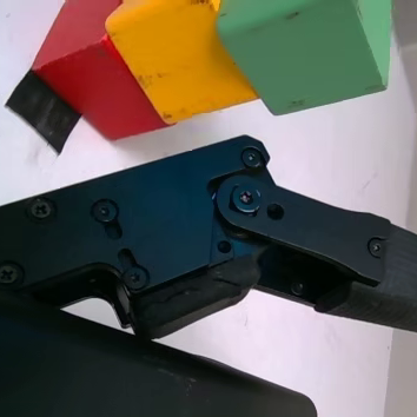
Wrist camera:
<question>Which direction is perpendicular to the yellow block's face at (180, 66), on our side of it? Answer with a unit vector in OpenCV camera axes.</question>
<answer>[-0.29, 0.74, -0.60]</answer>
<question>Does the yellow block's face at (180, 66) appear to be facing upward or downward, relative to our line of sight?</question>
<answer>down</answer>
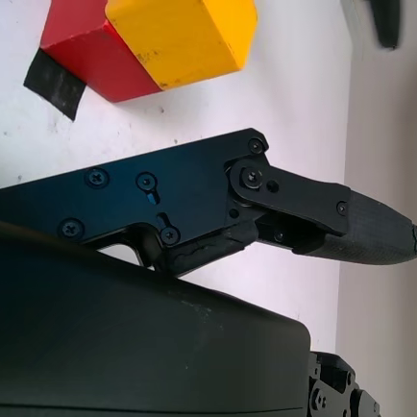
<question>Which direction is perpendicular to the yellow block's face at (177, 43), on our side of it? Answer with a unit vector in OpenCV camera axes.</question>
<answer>[-0.18, 0.88, -0.43]</answer>
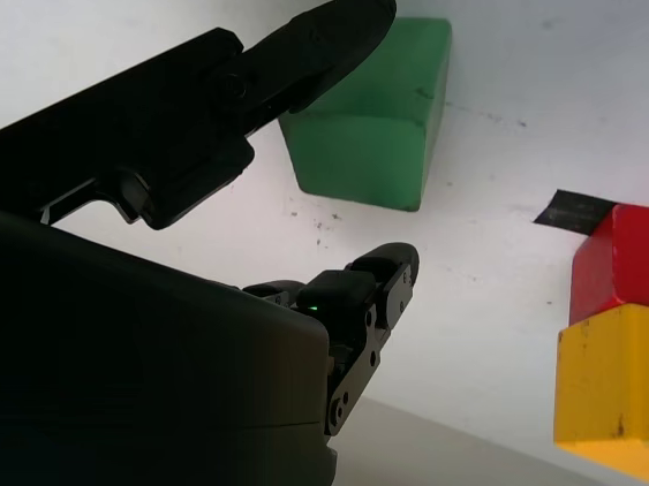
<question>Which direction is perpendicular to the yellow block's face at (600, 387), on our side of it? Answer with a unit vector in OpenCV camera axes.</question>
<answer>[-0.96, -0.29, 0.07]</answer>
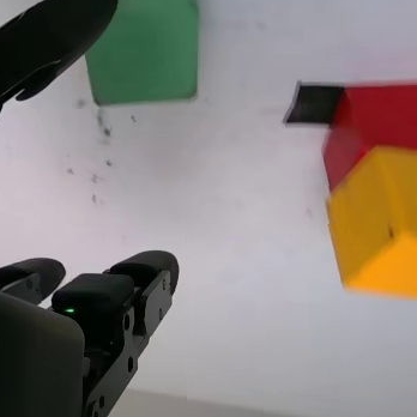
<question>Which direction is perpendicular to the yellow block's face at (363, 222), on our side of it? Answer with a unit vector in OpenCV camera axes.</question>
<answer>[-0.97, -0.13, -0.19]</answer>
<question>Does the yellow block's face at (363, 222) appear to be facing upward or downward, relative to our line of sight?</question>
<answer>up</answer>
